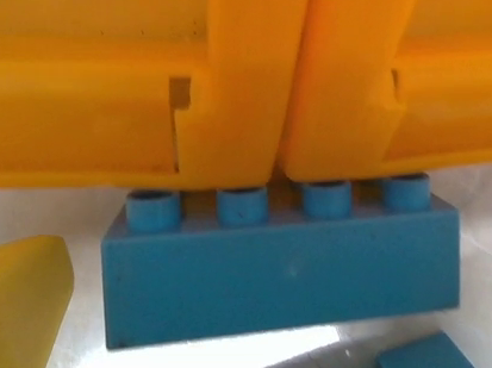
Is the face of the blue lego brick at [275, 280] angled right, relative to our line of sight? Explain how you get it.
Normal (right, down, forward): [0.07, 0.25, -0.96]
Result: yes

